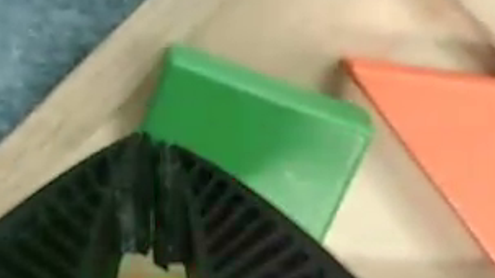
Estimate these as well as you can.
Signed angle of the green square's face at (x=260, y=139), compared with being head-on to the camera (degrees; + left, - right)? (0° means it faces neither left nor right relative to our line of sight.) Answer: -4
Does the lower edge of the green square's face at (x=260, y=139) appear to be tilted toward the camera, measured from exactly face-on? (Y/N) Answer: N
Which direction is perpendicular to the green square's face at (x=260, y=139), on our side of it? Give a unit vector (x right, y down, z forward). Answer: x=0.04, y=0.33, z=-0.94
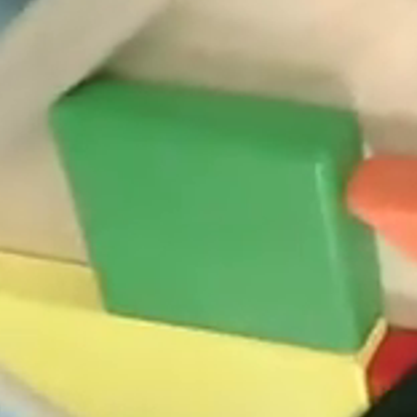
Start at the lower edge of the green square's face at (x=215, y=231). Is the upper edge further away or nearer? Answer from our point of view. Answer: nearer
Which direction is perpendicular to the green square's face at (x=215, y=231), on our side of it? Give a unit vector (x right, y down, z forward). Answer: x=-0.46, y=0.62, z=-0.63
